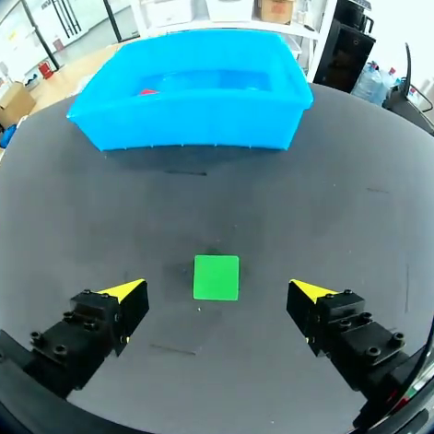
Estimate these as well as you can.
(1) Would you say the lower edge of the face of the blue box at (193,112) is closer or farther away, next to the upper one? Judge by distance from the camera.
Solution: farther away
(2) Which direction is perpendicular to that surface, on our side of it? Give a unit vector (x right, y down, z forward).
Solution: (-0.06, 0.97, -0.25)
